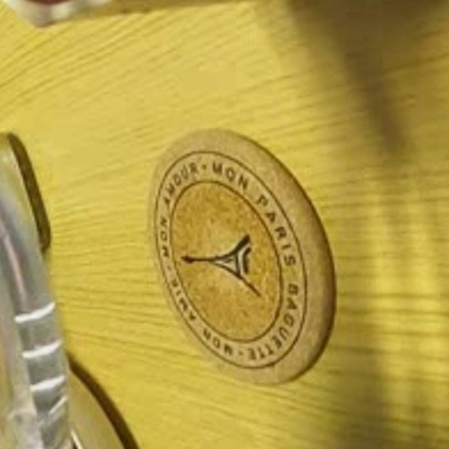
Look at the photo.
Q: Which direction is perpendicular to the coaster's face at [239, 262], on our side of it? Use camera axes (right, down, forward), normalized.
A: (-0.76, 0.20, -0.62)
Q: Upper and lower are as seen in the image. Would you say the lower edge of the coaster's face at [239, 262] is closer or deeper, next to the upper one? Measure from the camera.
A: Deeper.
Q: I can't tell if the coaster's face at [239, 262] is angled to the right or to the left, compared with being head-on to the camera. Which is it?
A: Left.
